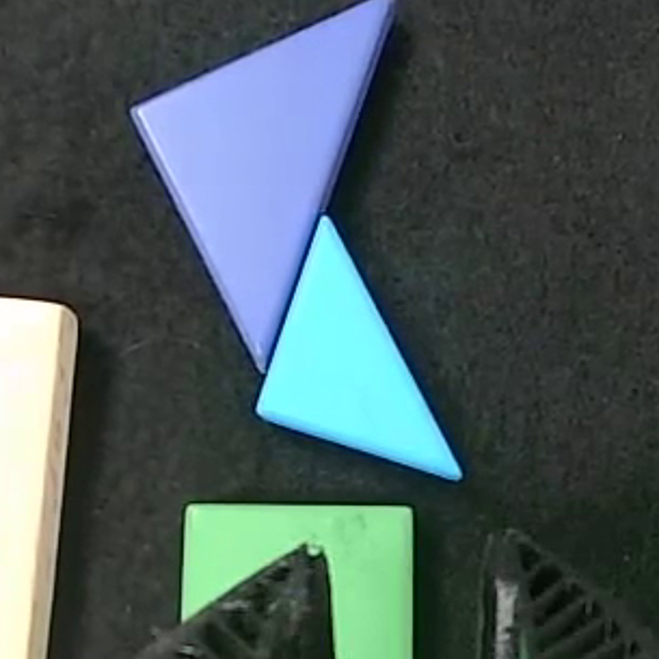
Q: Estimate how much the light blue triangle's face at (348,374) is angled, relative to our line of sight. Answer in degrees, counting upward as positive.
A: 10
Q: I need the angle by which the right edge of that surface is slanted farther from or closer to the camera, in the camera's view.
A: Closer by 1 deg.
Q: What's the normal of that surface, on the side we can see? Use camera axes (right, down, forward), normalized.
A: x=-0.03, y=-0.22, z=-0.97
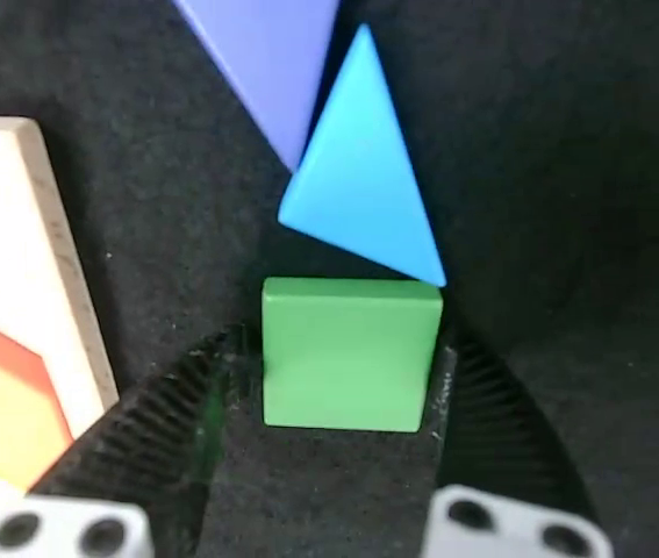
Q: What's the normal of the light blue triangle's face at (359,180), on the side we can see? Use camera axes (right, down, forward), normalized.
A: x=0.07, y=0.53, z=-0.84
